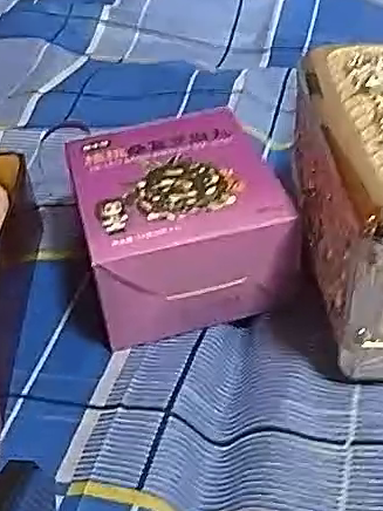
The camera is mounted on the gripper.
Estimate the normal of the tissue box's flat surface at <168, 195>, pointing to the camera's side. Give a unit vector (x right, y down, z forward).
[-0.09, -0.76, -0.64]
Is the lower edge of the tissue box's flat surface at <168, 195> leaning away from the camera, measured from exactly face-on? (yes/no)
No.
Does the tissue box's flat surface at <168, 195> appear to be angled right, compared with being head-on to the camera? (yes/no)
No.
